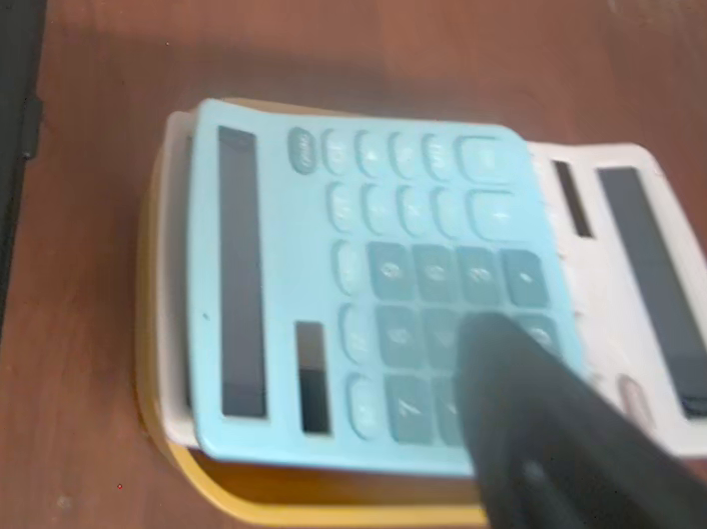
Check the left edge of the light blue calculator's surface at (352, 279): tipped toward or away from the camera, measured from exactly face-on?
Toward.
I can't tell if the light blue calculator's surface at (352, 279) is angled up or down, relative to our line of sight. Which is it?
Up.
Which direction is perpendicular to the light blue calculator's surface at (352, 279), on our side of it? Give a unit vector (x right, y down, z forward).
x=0.34, y=-0.19, z=-0.92
